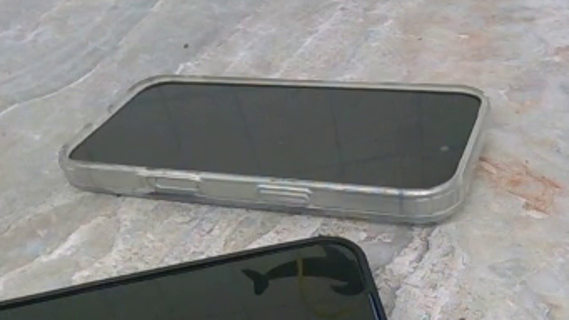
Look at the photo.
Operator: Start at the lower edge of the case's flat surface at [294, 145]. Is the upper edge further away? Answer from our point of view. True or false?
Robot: true
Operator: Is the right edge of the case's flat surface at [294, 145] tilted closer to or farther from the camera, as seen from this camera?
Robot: closer
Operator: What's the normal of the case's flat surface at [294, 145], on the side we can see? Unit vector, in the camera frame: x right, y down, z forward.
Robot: [-0.16, -0.85, -0.51]
